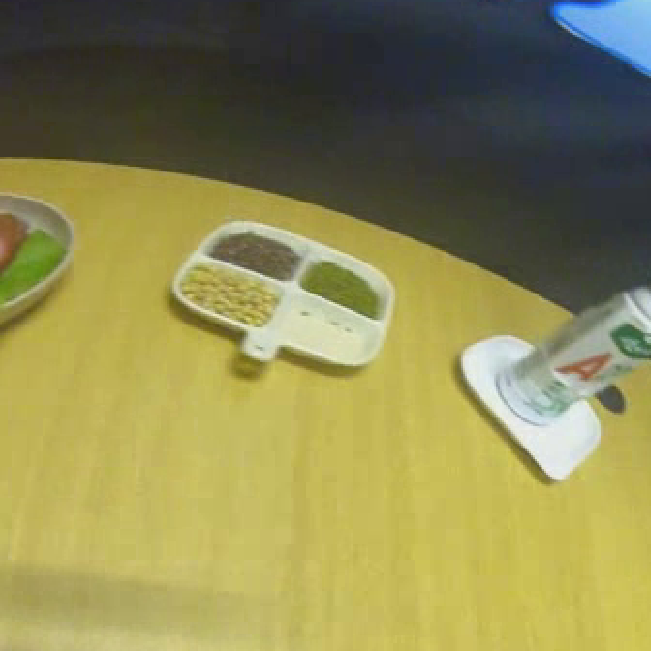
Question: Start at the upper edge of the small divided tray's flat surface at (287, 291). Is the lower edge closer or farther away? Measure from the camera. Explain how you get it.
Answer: Normal (right, down, forward): (0.47, -0.68, -0.56)
Result: closer

